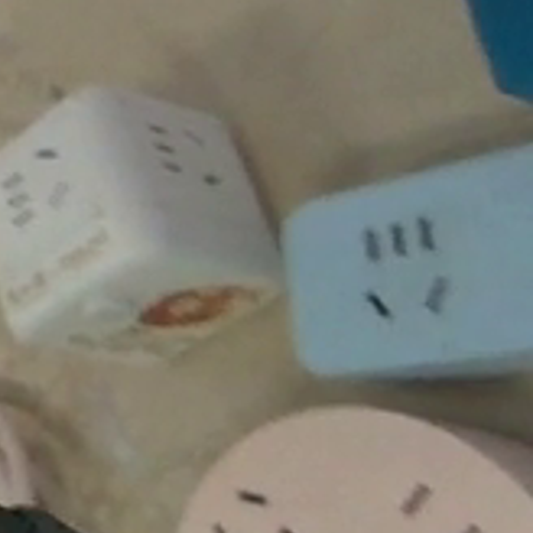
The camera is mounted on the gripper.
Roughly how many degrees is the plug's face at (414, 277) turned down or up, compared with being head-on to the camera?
11 deg up
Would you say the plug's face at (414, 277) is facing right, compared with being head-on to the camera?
no
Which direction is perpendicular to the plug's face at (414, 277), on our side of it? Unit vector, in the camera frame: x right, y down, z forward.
(-0.64, -0.17, -0.75)
